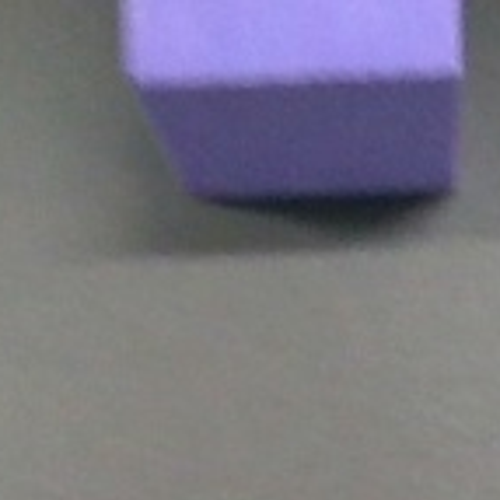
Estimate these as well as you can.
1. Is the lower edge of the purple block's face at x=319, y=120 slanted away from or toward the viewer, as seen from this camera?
away
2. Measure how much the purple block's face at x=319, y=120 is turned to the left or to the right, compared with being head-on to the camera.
left by 1 degree
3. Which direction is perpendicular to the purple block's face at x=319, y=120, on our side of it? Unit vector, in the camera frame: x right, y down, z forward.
(-0.01, 0.95, -0.32)
